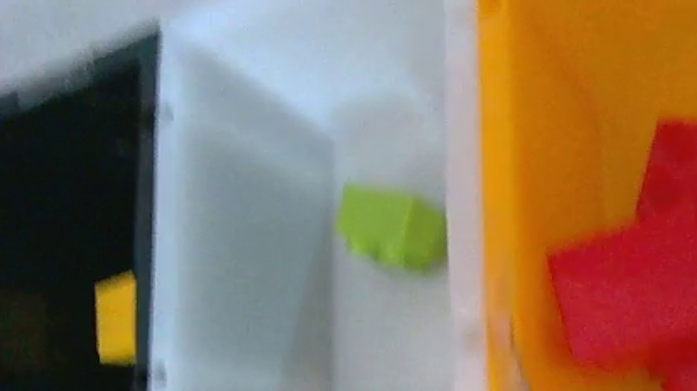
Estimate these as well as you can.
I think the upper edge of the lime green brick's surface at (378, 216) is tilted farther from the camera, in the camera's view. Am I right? Yes.
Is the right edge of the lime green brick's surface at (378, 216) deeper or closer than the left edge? Closer.
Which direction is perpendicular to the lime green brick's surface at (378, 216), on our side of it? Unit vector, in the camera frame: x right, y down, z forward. x=-0.57, y=-0.30, z=-0.76
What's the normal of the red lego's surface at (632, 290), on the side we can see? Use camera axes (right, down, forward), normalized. x=-0.56, y=-0.30, z=-0.77
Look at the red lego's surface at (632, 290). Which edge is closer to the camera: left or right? Right.
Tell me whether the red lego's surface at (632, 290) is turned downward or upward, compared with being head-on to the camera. Up.
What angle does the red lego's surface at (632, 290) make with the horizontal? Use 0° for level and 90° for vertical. 4 deg.
